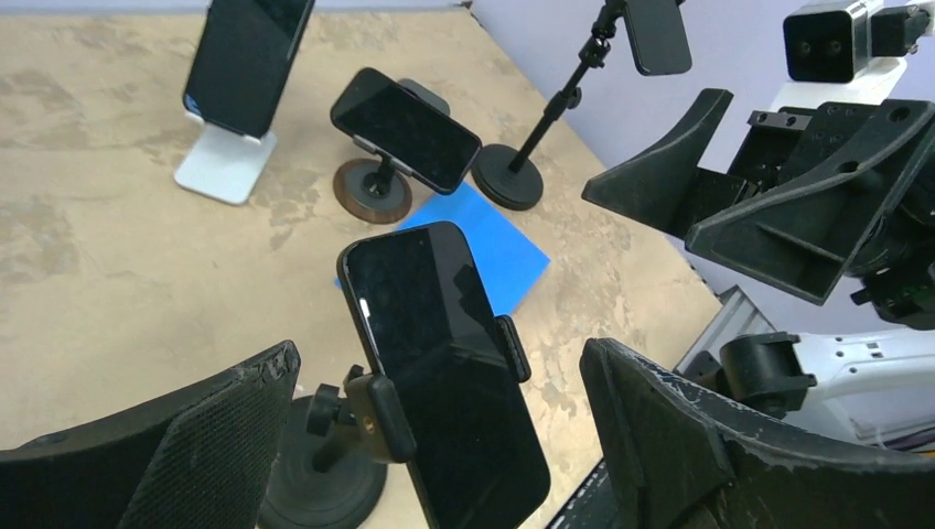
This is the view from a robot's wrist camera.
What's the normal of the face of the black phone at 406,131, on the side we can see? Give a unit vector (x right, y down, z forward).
[0.23, -0.14, -0.96]
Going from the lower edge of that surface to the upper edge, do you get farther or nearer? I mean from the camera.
Farther
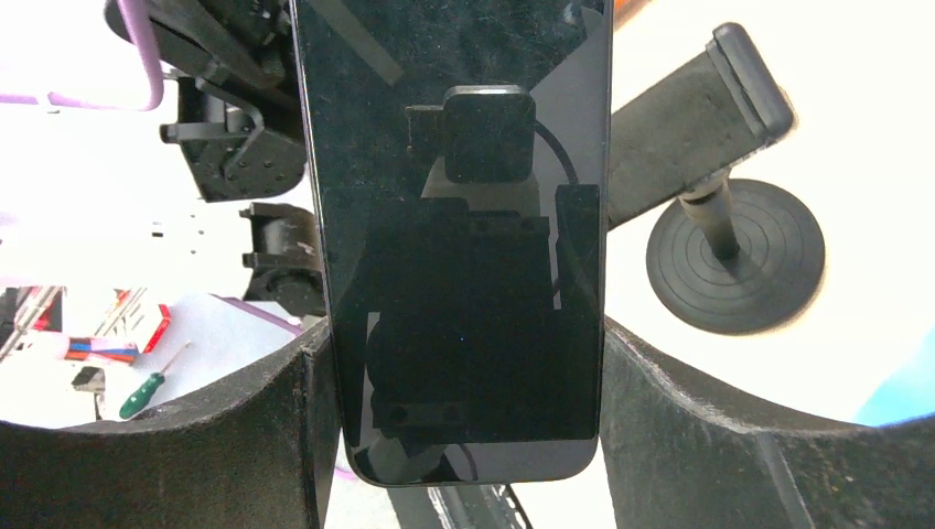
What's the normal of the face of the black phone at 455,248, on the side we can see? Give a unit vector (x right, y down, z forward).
[0.00, 0.26, -0.97]
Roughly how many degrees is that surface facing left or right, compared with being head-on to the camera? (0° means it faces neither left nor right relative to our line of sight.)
Left by 1 deg
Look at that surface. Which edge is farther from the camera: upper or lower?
The lower edge
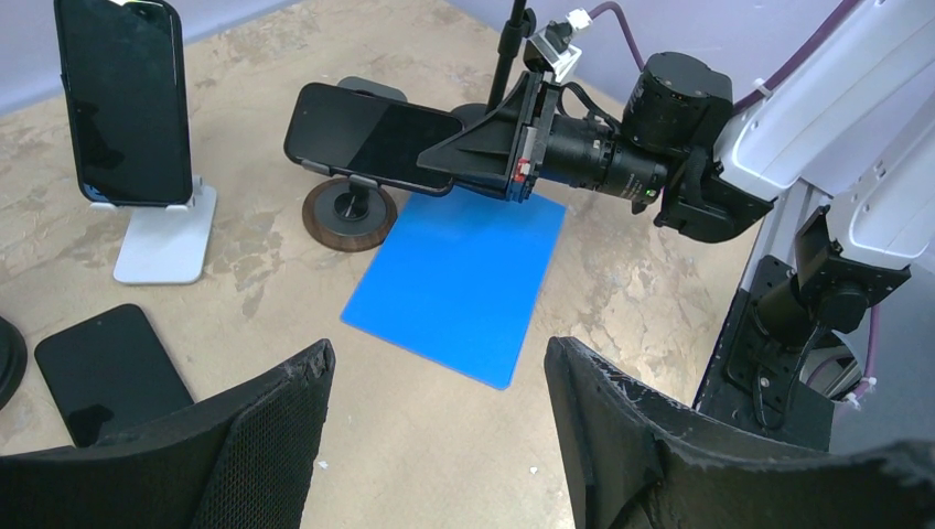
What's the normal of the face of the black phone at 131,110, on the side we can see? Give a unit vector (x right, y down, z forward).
[0.26, 0.27, -0.93]
